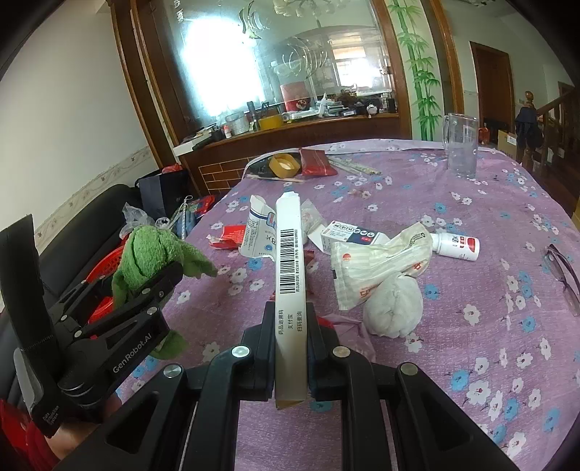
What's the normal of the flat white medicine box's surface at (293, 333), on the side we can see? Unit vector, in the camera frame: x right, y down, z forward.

(-0.08, -0.61, -0.79)

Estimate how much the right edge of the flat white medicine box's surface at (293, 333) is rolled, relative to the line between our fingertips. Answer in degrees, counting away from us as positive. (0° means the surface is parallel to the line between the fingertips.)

-6

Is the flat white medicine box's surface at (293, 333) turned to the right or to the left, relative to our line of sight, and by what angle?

4 deg left.

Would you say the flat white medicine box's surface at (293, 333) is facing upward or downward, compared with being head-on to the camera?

Up.

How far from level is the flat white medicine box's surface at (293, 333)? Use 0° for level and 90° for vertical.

18 deg.

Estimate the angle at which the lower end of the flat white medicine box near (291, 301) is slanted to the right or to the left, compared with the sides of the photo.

1 deg right.

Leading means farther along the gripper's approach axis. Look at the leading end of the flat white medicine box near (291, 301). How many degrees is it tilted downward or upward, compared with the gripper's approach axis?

41 deg up.

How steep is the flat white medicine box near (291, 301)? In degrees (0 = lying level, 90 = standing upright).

16 deg.

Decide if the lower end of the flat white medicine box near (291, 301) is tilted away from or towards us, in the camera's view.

Towards.

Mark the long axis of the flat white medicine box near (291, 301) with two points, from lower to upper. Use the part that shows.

(292, 408) and (289, 191)

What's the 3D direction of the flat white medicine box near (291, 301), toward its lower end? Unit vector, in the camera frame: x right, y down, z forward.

(0.01, 0.79, -0.61)

